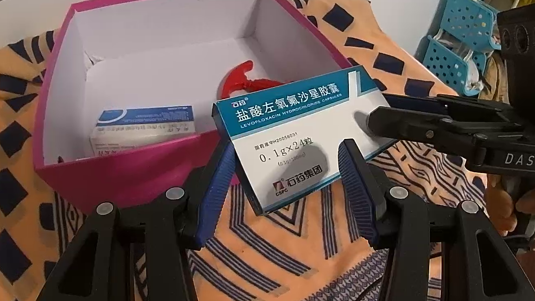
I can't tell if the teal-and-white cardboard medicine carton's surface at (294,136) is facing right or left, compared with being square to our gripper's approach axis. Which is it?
right

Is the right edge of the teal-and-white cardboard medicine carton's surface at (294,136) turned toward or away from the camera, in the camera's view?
away from the camera

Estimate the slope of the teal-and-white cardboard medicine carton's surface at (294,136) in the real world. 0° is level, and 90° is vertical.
24 deg

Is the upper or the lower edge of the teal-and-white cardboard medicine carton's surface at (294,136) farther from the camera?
the upper edge

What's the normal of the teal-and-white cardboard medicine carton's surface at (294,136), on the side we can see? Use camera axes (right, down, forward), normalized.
x=0.22, y=-0.13, z=-0.97

